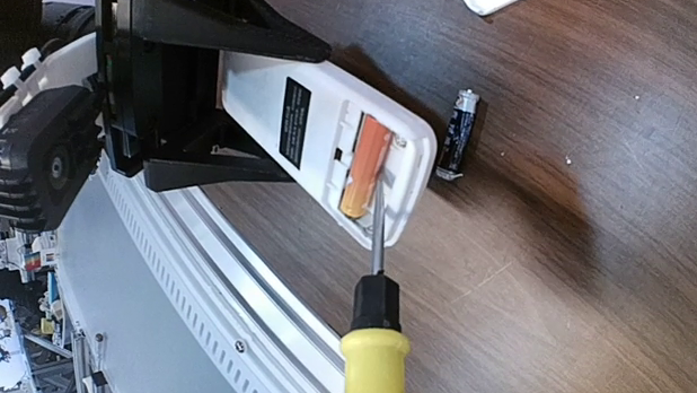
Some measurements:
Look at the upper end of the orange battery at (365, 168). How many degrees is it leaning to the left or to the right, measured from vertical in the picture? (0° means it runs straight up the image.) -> 17° right
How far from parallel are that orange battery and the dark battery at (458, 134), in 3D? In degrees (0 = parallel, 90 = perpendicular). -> 24°
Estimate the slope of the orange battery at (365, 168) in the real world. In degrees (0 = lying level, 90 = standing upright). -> 20°
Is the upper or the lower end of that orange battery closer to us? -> upper
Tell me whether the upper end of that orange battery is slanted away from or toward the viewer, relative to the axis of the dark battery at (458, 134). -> toward
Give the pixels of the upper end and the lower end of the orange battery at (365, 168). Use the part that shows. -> (380, 118) and (350, 218)
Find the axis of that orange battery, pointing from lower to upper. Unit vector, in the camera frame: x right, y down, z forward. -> (0.22, -0.77, -0.60)
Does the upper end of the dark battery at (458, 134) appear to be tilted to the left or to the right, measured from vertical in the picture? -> right
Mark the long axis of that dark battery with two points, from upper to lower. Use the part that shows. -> (470, 89) and (445, 179)
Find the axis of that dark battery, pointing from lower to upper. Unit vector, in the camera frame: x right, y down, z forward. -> (0.24, -0.95, -0.22)
